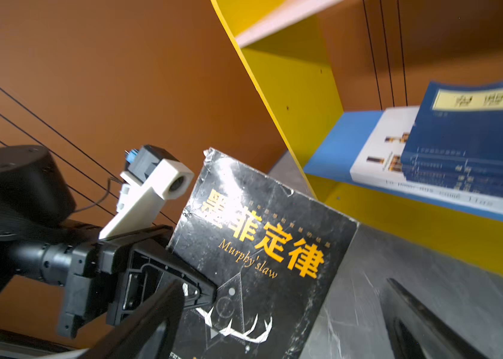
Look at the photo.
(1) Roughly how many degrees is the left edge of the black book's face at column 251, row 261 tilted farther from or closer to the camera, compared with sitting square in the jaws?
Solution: Farther by 12°.
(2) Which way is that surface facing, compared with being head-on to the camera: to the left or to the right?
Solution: Left.
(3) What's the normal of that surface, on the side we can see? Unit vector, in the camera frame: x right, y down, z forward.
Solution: (-0.34, -0.03, -0.94)
